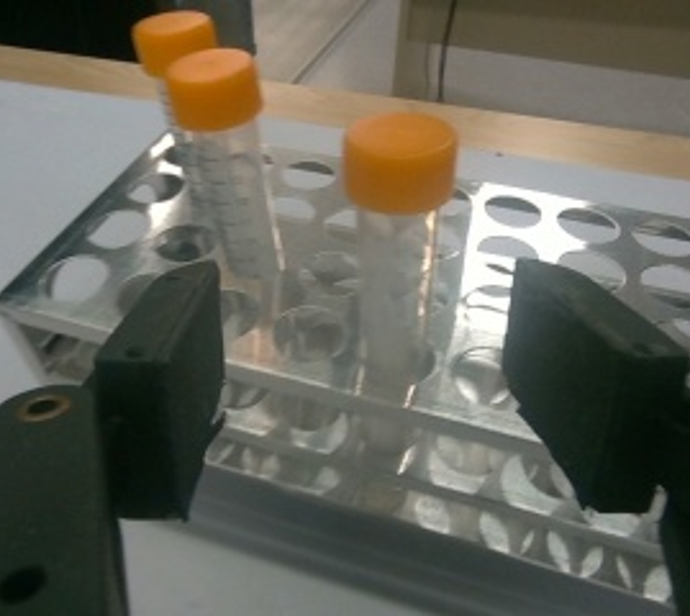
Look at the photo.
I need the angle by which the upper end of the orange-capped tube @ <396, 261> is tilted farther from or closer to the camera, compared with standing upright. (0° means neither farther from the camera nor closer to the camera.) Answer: Closer to the camera by 1 deg
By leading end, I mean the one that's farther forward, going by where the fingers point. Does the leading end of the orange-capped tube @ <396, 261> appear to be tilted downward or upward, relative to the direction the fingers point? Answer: Downward
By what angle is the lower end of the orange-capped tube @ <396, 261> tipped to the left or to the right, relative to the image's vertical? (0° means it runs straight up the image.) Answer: To the left by 1 deg
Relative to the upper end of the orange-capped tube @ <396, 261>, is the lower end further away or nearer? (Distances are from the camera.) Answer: Further away
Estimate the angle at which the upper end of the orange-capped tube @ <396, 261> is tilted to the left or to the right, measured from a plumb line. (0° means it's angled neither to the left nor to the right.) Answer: To the left by 4 deg
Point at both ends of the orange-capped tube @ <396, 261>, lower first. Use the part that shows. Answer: <393, 403> and <400, 114>
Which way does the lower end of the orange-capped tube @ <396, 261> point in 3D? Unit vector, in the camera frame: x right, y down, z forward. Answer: [0.05, 0.70, 0.71]
